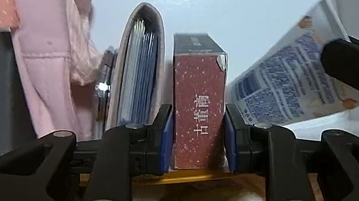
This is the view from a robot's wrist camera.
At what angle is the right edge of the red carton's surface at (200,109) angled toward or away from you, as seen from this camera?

6° away

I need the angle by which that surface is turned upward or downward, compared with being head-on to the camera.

9° down

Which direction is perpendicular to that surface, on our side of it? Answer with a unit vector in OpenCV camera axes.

(0.04, 0.12, -0.99)

